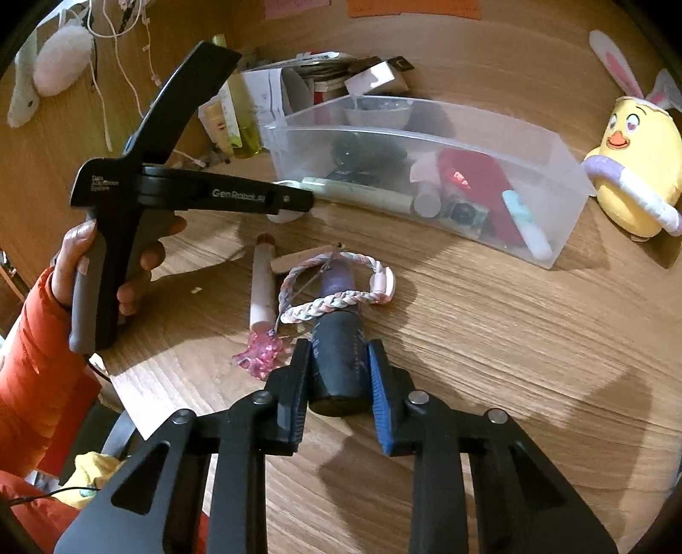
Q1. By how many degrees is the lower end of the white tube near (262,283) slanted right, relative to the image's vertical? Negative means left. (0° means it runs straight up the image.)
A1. -1

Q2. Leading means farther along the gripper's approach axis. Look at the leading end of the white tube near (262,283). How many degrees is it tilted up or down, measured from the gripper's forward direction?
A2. 33 degrees up.

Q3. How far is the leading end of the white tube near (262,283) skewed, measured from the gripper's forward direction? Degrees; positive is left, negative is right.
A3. 12

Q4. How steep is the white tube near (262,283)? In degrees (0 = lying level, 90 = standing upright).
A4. 2 degrees.

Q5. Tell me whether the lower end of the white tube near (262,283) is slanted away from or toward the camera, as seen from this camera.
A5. Toward the camera.

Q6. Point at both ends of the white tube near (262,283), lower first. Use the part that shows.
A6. (263,333) and (264,233)

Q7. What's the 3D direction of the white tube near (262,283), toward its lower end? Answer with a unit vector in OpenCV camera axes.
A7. x=0.19, y=0.72, z=-0.67

